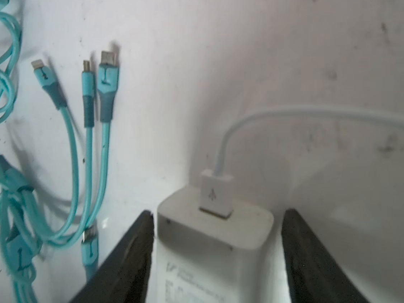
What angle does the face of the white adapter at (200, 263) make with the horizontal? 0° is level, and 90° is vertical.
2°

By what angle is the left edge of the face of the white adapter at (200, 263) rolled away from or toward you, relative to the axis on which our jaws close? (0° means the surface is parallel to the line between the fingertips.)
Away by 26°

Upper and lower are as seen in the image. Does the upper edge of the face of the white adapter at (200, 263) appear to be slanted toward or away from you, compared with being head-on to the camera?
Toward

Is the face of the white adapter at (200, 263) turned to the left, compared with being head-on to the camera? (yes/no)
Yes

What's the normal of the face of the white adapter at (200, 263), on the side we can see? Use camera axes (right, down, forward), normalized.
[-0.50, 0.30, -0.81]

